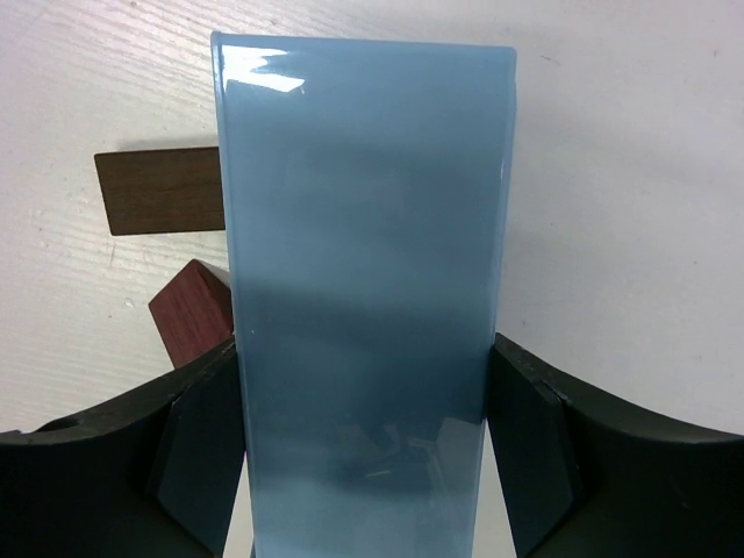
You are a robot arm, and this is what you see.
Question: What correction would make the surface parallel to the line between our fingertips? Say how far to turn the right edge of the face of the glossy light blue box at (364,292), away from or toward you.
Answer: turn it toward me by 4°

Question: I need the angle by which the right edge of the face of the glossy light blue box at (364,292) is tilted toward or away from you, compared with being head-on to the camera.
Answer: away by 3°

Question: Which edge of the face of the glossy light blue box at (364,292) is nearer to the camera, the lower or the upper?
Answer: upper

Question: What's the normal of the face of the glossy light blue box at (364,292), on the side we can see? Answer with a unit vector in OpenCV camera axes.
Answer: [0.06, 0.29, -0.95]

